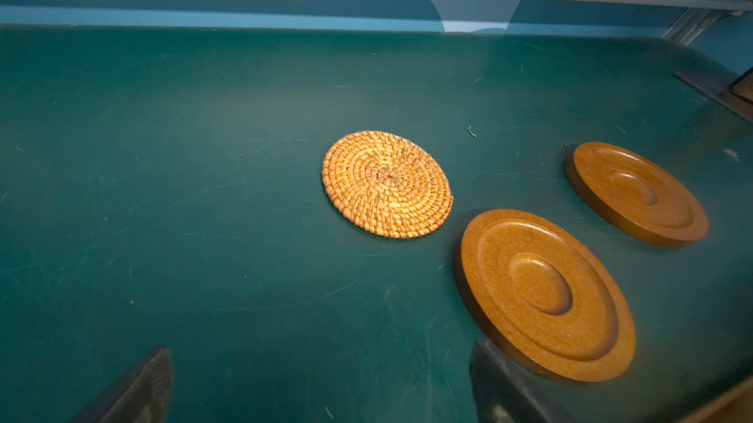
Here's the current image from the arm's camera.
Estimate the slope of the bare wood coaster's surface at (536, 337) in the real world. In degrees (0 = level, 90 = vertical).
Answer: 1°
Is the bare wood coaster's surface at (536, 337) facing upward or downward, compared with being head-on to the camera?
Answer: Up
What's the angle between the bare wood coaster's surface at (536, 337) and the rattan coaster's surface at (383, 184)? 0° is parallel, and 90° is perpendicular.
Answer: 2°
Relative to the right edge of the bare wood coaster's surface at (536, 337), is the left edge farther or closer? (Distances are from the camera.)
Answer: Closer
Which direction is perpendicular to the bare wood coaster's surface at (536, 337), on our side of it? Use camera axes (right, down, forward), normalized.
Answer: x=0.28, y=-0.53, z=-0.80
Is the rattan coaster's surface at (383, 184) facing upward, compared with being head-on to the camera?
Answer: Yes
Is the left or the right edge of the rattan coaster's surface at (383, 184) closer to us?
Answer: Left
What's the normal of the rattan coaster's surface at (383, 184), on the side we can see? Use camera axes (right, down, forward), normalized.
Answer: x=0.27, y=-0.56, z=-0.79
